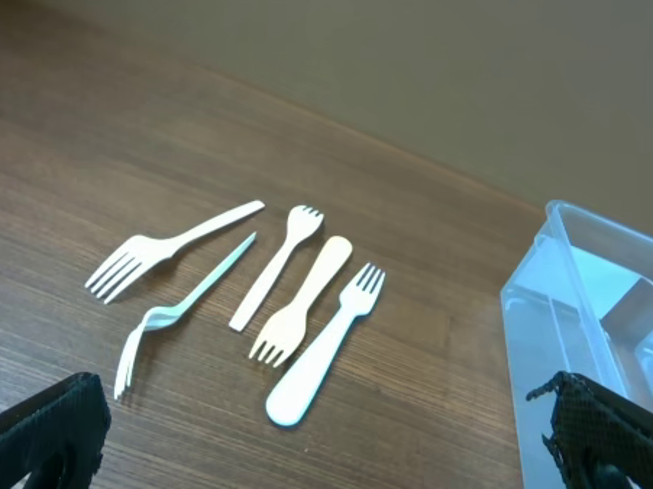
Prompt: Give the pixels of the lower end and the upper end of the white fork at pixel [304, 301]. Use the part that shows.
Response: [262, 366] and [344, 238]

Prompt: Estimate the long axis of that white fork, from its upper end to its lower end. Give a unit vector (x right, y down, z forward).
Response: x=-0.34, y=0.49, z=-0.80

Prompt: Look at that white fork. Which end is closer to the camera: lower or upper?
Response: Lower.

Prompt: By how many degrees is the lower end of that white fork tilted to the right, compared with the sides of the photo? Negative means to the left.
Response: -33

